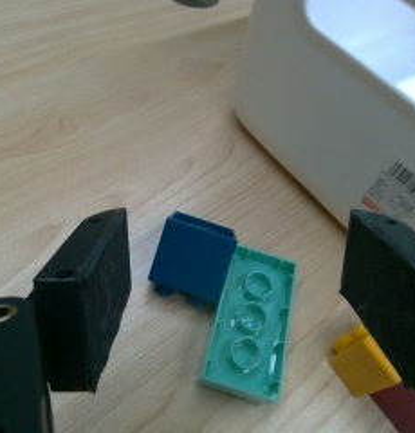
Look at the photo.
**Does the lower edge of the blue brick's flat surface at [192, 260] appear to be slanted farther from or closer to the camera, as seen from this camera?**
farther

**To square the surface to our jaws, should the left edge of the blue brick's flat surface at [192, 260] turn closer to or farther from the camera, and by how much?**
turn it 2 degrees closer to the camera

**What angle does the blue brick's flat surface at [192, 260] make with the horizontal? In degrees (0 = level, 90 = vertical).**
43 degrees

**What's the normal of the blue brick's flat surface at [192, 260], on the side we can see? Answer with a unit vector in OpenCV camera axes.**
[-0.01, 0.13, -0.99]

